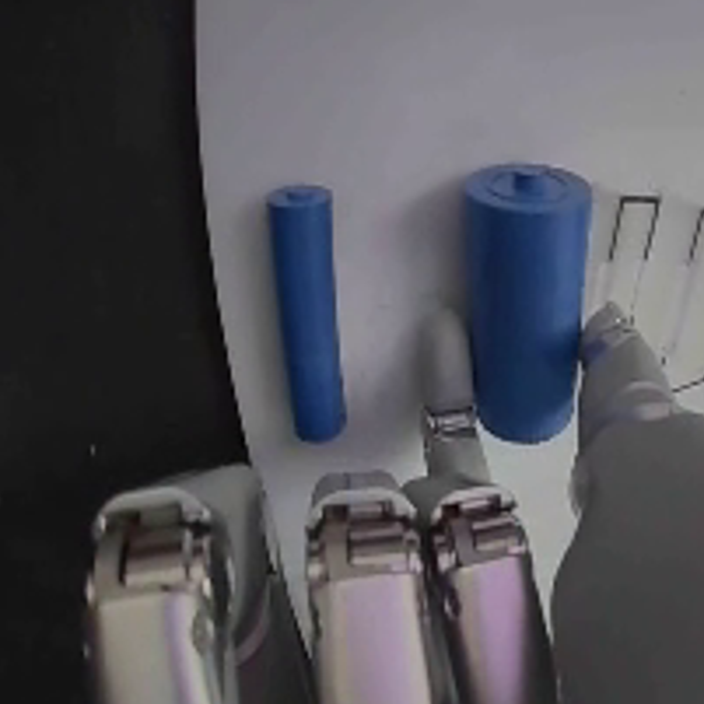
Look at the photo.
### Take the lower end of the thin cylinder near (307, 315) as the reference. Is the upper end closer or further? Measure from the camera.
closer

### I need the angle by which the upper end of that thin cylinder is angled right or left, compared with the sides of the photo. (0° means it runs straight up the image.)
6° left

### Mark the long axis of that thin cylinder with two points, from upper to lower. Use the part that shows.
(297, 185) and (324, 442)

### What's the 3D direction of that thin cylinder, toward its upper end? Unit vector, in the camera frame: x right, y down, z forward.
x=-0.08, y=-0.84, z=-0.53

